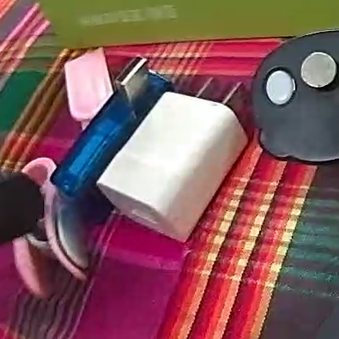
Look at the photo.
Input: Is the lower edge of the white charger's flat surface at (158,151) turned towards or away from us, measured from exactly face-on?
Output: towards us
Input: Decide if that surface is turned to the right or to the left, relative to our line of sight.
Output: to the left
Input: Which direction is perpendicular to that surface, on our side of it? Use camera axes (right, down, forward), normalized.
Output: [-0.45, -0.60, -0.66]
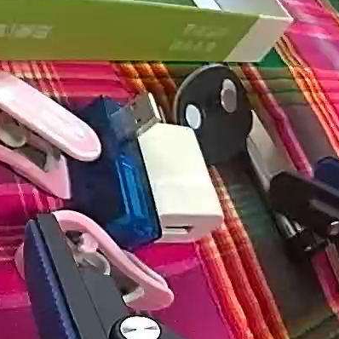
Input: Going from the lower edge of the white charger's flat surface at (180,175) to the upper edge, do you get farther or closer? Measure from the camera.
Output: farther
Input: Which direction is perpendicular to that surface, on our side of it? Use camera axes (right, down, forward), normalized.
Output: [0.53, -0.56, -0.64]
